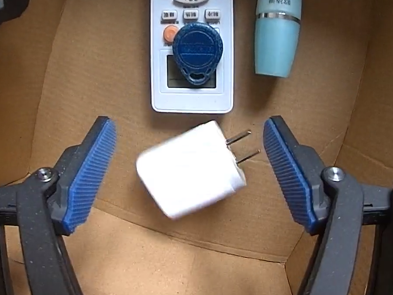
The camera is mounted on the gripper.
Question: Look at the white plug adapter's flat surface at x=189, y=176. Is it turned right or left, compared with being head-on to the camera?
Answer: Left.

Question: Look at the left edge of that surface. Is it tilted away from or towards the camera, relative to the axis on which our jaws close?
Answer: Away from the camera.

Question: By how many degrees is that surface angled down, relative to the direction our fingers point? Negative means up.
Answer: -26

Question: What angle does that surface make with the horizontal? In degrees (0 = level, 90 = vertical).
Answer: 7°.

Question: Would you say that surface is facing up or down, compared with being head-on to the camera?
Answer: Down.

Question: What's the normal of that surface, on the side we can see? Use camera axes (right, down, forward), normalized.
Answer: (-0.12, 0.17, -0.98)

